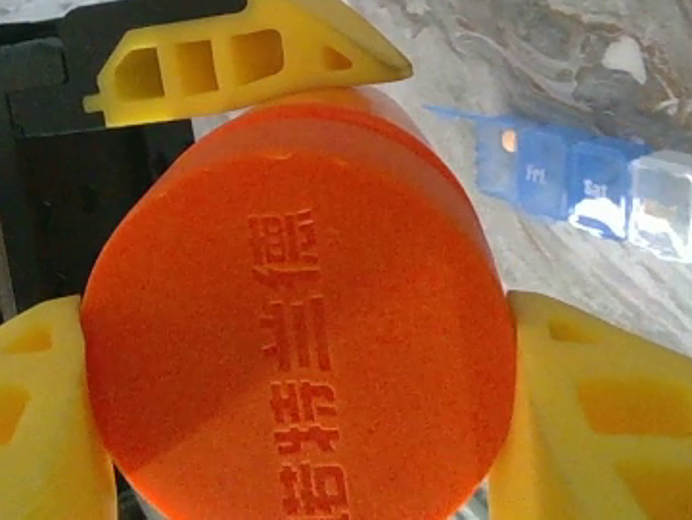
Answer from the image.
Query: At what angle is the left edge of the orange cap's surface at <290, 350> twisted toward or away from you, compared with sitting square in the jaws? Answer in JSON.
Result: {"direction": "away", "degrees": 6}
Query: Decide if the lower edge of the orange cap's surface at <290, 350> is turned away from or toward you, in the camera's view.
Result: away
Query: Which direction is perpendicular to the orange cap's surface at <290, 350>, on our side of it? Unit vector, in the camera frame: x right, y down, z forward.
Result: (-0.04, 0.33, -0.94)
